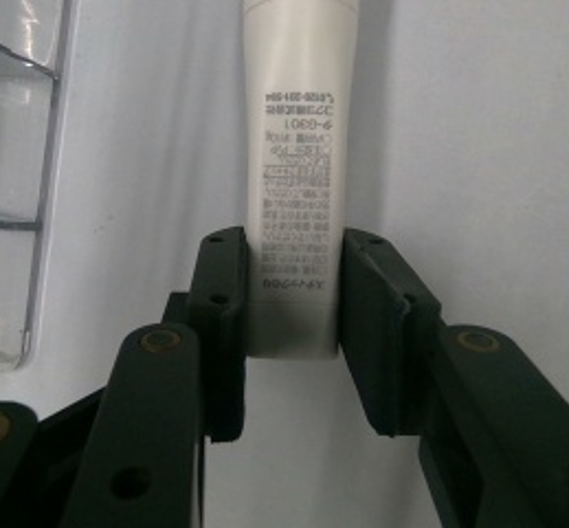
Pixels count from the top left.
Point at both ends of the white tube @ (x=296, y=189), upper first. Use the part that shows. (x=306, y=0) and (x=287, y=358)
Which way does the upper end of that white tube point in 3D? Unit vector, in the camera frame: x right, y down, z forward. (0.05, -0.98, -0.16)
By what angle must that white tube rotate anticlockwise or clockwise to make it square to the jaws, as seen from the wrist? Turn it 3 deg anticlockwise
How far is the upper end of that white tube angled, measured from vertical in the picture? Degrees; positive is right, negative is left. 3
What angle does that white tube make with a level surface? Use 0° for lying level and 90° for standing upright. 6 deg
